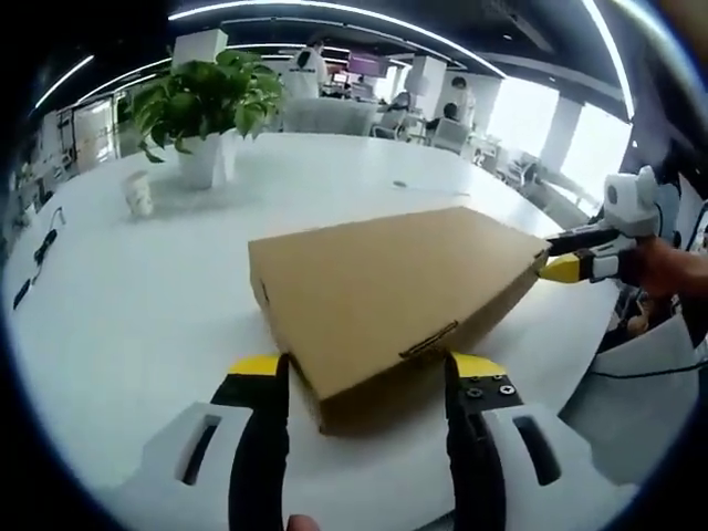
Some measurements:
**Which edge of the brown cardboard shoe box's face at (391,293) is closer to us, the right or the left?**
left

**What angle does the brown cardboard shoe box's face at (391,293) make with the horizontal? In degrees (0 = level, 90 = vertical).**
6°

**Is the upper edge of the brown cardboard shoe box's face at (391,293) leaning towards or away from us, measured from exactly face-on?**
away

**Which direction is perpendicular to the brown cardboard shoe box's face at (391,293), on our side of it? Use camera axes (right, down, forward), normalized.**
(0.07, -0.79, -0.61)

